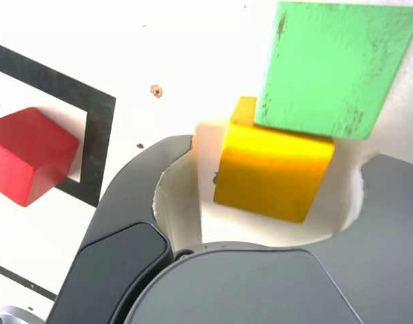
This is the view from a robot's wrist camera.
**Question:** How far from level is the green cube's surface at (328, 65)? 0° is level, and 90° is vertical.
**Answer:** 2°

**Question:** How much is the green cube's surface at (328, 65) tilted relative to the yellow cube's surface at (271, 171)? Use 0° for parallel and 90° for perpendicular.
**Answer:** 2°

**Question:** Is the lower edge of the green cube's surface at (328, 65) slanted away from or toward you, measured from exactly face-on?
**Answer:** away

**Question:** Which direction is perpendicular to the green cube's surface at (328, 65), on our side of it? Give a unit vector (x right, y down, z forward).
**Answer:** x=-0.22, y=0.47, z=-0.86

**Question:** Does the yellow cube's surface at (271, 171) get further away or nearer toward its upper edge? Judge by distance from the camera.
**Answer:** nearer

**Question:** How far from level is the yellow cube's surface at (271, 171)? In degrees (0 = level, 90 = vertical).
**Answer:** 3°

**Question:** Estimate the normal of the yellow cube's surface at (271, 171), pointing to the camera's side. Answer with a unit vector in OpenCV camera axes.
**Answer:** x=-0.22, y=0.44, z=-0.87

